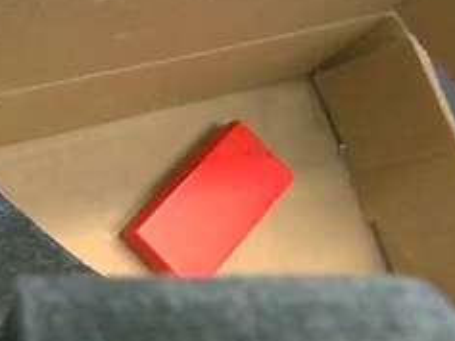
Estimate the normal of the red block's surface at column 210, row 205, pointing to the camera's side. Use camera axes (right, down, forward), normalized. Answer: x=0.48, y=-0.12, z=-0.87
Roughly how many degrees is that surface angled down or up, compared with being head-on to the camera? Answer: up by 5°
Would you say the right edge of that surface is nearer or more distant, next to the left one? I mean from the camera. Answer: more distant
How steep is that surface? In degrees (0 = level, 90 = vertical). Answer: 11°
